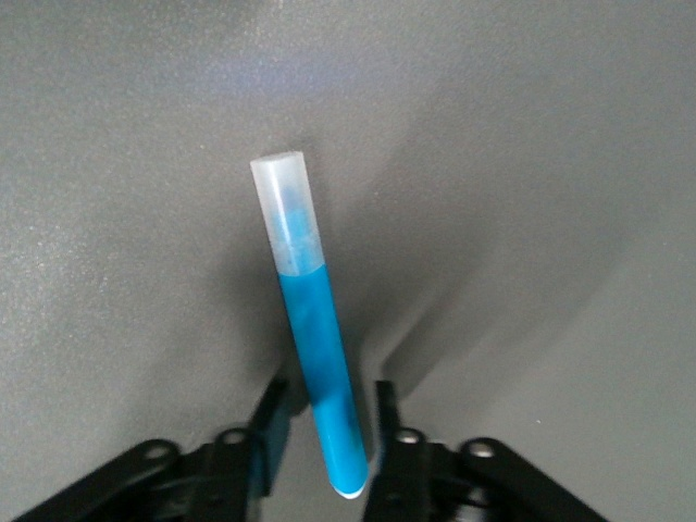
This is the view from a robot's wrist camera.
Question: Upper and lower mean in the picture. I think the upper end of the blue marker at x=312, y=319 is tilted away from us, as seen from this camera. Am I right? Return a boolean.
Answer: false

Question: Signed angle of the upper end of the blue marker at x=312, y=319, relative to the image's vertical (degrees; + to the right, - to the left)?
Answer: -13

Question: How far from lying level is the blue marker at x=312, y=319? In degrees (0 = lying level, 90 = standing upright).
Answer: 2 degrees

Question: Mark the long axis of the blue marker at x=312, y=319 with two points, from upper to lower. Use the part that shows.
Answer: x=276, y=154 and x=352, y=498

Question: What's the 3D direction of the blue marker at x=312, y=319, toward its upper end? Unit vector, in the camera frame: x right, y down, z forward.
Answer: x=-0.17, y=-0.93, z=-0.32

